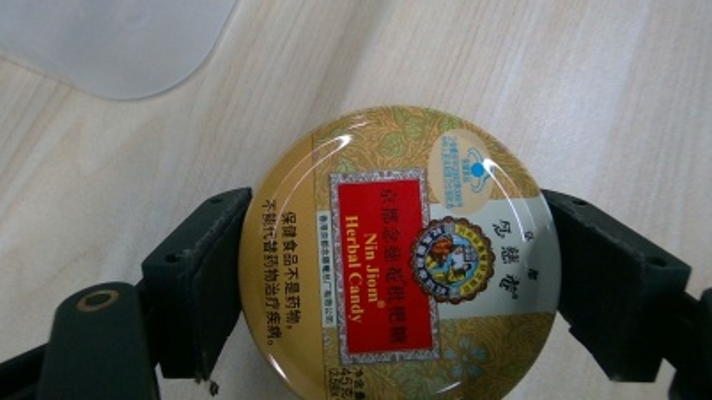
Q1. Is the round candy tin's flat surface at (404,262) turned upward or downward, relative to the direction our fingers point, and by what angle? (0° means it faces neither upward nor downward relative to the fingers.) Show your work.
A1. Normal (right, down, forward): (-0.01, -0.05, -1.00)
Fingers: (0.00, -0.33, 0.94)
Result: Up by 22 deg.

